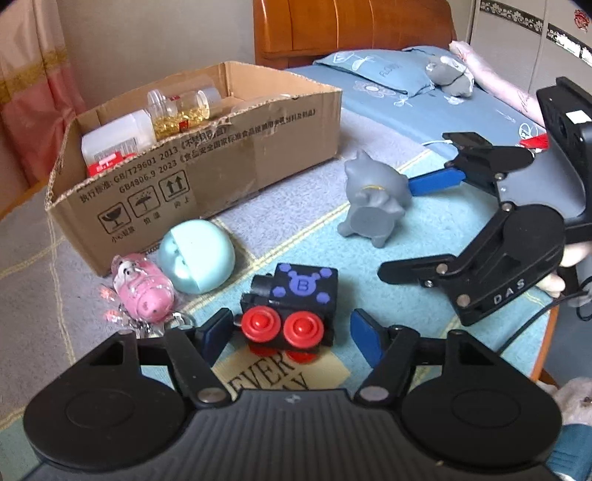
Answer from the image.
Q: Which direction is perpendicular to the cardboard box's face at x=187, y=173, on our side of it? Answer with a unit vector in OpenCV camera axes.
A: (0.62, 0.58, -0.52)
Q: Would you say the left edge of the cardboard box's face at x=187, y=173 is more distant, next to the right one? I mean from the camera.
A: no
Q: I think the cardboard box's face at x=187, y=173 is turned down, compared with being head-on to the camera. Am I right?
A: yes
